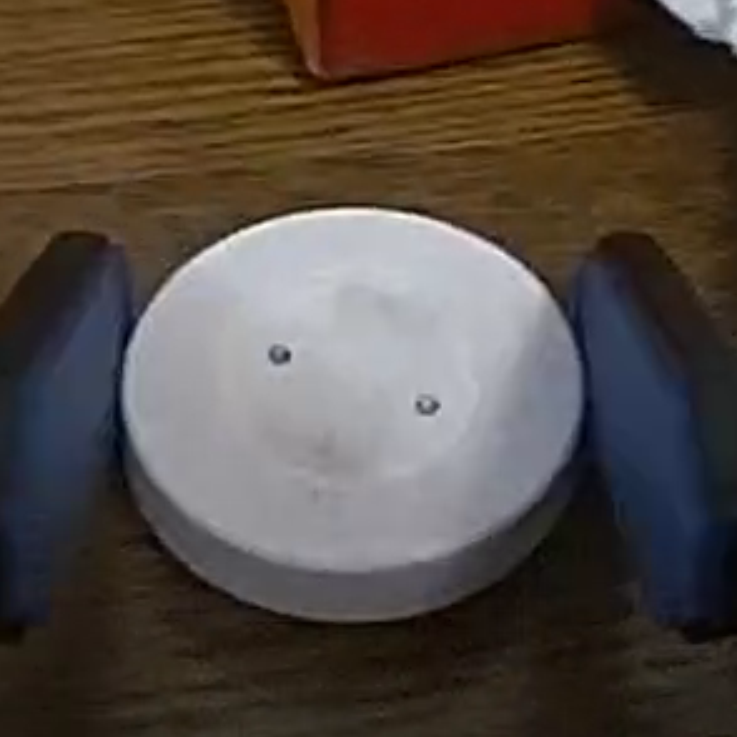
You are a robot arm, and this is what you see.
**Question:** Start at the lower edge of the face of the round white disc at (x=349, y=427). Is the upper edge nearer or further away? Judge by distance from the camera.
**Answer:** Further away

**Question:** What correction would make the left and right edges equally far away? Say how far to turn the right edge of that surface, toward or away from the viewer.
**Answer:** Turn it 1 degree away from the viewer

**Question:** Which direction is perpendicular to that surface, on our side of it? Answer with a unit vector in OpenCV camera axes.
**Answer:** x=0.00, y=-0.47, z=-0.88

